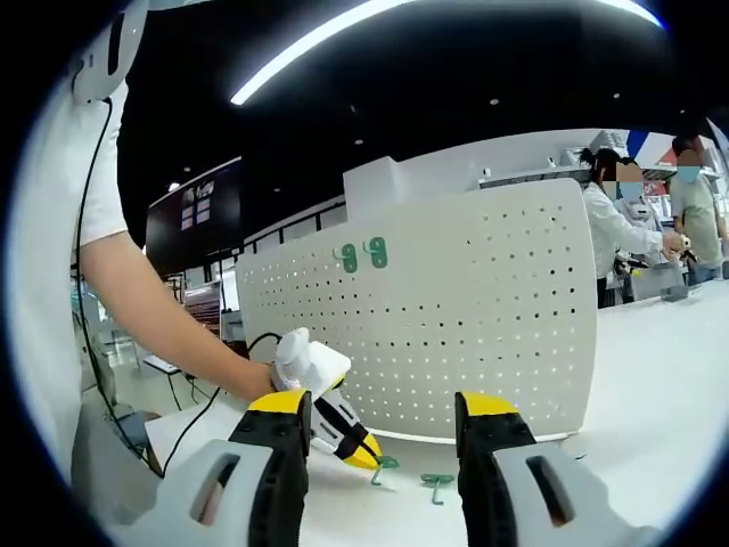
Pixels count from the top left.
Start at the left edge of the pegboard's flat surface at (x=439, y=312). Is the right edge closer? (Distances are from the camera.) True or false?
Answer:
True.
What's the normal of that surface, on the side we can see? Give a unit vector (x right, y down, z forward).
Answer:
[-0.51, 0.05, -0.86]
